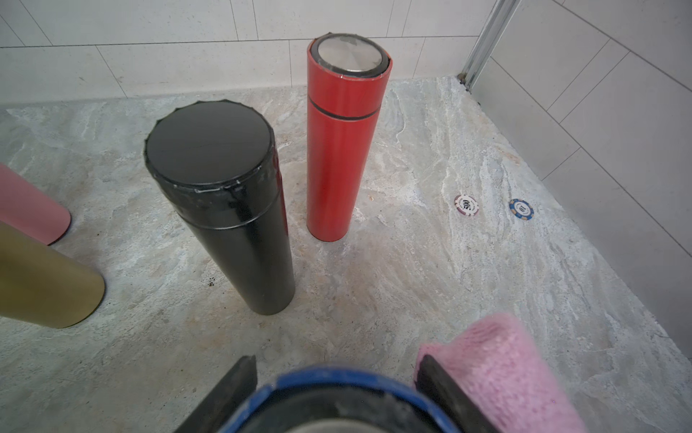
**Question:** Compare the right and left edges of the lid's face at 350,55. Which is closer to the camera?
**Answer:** left

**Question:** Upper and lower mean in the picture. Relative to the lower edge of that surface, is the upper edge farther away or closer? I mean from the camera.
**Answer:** farther away

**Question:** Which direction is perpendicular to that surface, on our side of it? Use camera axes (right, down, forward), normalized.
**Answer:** (0.13, -0.54, -0.83)

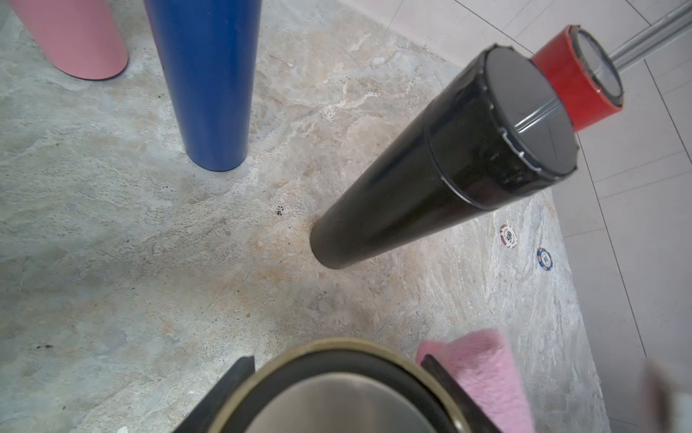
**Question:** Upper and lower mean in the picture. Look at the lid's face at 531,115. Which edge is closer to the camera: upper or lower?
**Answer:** lower

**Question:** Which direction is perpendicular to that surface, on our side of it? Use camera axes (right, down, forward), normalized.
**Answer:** (0.42, -0.31, -0.85)

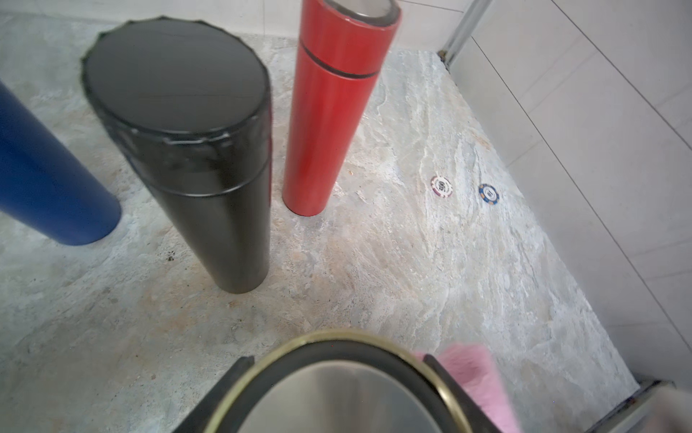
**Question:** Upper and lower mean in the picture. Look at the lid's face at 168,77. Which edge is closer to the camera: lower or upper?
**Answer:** lower

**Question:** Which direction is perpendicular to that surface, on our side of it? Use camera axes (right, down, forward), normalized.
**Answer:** (0.28, -0.45, -0.85)

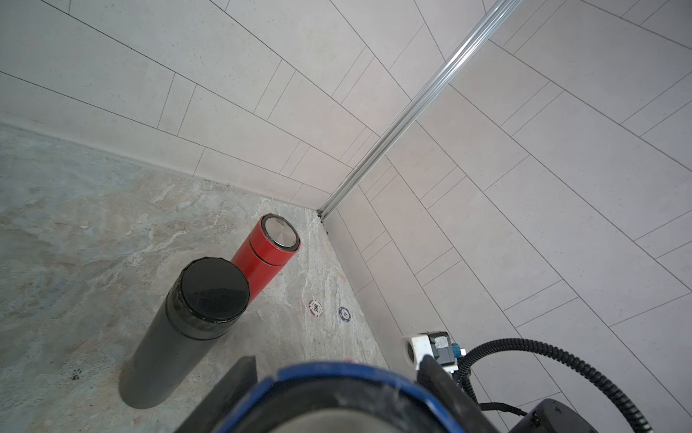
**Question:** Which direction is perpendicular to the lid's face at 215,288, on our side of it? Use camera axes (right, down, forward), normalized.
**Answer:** (0.66, -0.63, -0.42)

